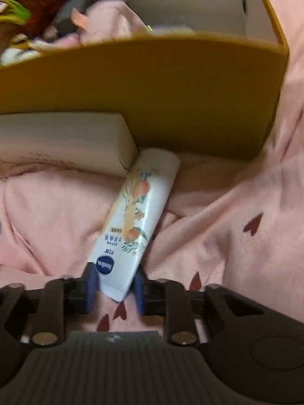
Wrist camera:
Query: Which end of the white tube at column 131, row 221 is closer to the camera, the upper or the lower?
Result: The lower end
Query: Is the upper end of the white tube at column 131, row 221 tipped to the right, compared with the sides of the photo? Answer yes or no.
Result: Yes
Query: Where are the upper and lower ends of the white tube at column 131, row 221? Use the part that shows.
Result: column 161, row 148 and column 100, row 294
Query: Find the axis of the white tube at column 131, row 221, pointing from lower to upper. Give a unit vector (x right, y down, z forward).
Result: [0.34, -0.88, 0.33]
